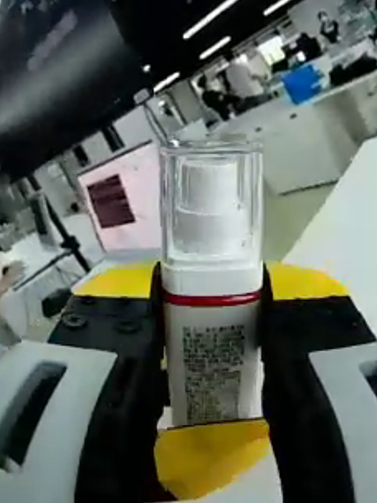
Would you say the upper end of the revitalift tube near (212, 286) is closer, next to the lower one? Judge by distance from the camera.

yes

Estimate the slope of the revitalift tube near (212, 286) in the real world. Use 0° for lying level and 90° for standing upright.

59 degrees

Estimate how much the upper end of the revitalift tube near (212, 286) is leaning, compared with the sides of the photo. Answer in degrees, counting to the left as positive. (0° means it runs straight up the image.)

-1

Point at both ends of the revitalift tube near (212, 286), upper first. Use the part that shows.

(215, 141) and (208, 427)

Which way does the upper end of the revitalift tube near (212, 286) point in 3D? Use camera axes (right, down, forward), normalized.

x=0.02, y=-0.96, z=-0.28

